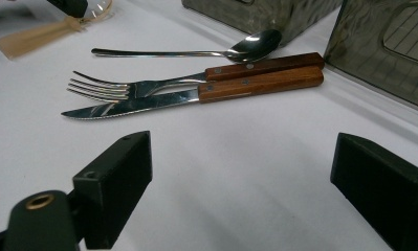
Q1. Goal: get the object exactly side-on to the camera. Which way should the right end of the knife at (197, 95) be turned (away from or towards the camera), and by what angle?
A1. turn it 5° away from the camera

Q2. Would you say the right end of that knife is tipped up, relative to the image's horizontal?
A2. yes

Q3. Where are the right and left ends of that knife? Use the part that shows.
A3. (322, 73) and (63, 118)

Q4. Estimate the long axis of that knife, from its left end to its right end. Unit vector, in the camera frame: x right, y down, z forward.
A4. [0.98, -0.17, -0.04]

